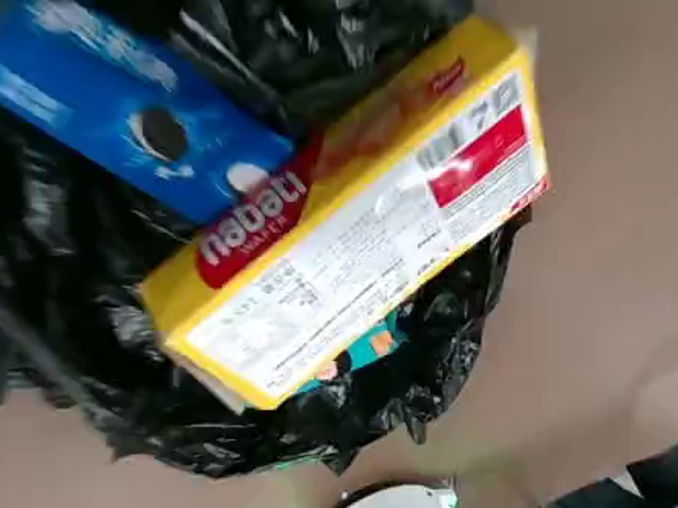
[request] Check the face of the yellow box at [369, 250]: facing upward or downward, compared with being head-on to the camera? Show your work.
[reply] Normal (right, down, forward): (0.46, 0.58, -0.67)
Result: Downward.
